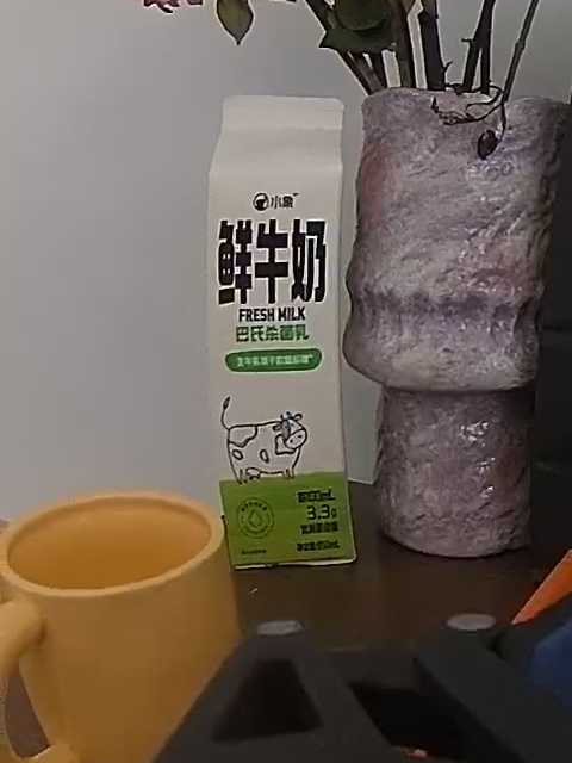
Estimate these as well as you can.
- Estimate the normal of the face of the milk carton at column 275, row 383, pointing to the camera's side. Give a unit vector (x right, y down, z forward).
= [-0.02, 0.19, -0.98]
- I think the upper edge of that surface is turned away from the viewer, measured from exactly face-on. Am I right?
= no
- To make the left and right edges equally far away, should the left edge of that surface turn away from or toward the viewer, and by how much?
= turn it 2° toward the viewer
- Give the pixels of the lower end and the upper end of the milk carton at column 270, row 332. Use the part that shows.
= column 291, row 567 and column 279, row 97
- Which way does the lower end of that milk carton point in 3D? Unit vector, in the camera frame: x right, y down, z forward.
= [0.05, 0.98, 0.18]
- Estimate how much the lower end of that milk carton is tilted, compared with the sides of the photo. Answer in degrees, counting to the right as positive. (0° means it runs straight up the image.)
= 1
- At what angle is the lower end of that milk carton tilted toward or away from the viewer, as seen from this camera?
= 8° away
